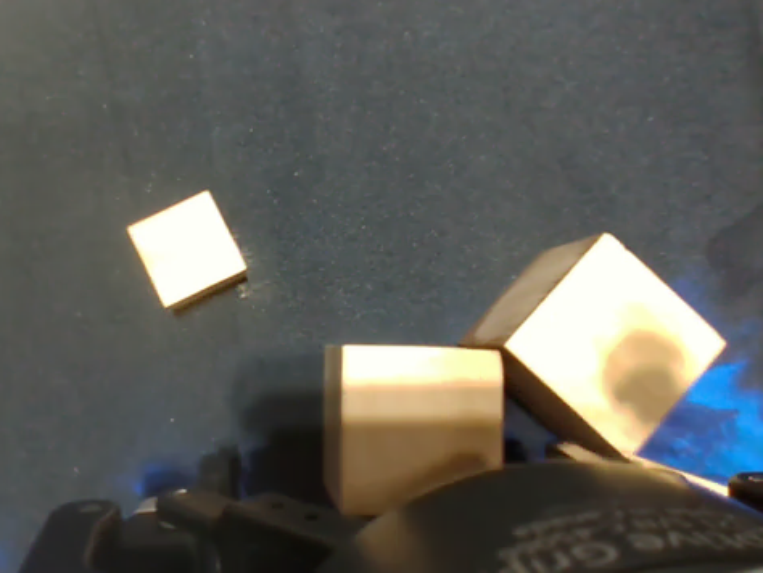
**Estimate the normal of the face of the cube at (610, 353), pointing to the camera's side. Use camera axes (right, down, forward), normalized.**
[0.19, -0.08, -0.98]

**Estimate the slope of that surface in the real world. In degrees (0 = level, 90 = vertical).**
0°

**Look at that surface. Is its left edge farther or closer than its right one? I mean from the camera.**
Closer

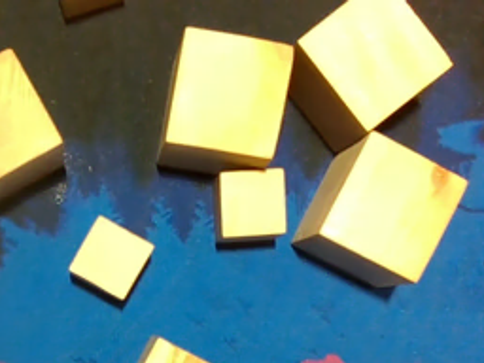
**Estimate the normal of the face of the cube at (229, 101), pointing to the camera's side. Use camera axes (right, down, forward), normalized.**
[0.18, -0.14, -0.97]

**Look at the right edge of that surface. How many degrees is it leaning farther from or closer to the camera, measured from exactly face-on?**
10° farther from the camera

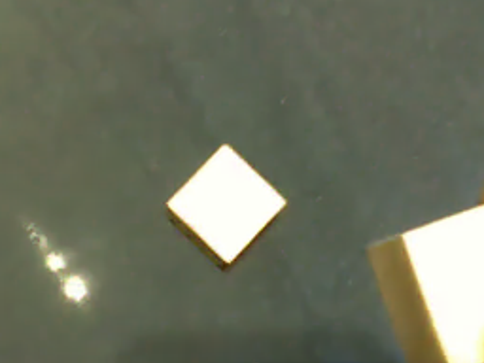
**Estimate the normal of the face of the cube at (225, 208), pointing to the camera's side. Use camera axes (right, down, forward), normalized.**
[0.17, -0.19, -0.97]

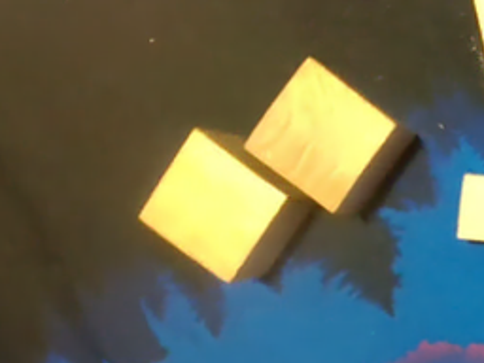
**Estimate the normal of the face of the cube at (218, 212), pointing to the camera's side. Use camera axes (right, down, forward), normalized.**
[-0.35, 0.01, -0.94]

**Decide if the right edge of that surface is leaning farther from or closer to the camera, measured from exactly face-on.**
Closer to the camera

